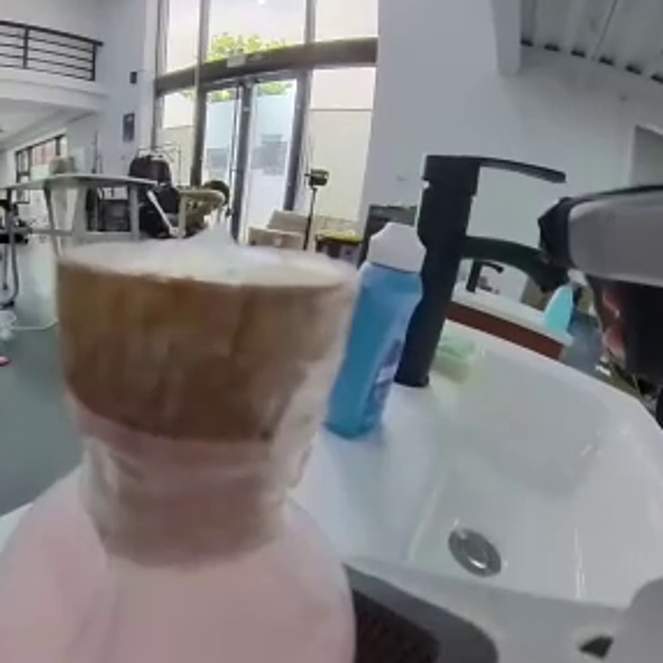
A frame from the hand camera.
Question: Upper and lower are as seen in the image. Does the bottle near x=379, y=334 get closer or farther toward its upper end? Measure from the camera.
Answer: Closer

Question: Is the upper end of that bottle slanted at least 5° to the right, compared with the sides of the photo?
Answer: Yes

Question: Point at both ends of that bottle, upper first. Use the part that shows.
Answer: x=405, y=224 and x=345, y=436

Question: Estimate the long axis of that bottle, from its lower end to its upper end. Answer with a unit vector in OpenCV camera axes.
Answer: [0.23, -0.95, -0.21]

